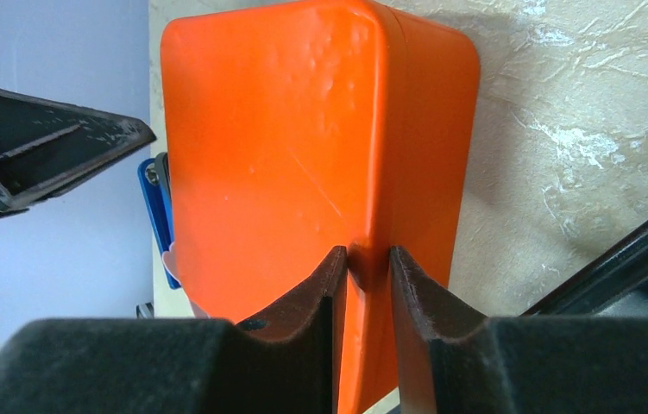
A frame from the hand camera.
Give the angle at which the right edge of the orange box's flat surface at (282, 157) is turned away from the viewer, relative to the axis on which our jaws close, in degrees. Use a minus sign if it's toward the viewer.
-42
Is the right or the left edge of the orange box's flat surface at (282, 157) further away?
The left edge.
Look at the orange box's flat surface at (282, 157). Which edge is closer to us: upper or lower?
The upper edge.
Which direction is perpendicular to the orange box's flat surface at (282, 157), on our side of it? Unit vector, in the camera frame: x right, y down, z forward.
[-0.76, 0.18, -0.63]
